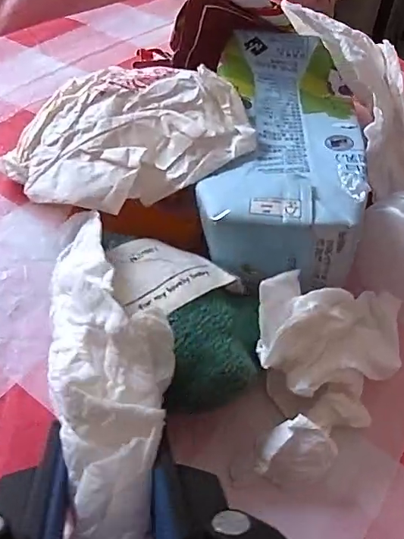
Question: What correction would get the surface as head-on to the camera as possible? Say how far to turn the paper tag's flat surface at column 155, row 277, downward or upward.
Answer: Turn it downward by 45°

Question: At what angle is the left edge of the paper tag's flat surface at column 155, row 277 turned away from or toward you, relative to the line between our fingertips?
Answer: Away from me by 1°

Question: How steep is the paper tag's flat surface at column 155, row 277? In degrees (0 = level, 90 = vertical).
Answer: 6°

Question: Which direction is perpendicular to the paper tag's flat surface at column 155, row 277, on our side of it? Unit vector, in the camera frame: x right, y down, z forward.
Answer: (0.13, -0.71, -0.69)

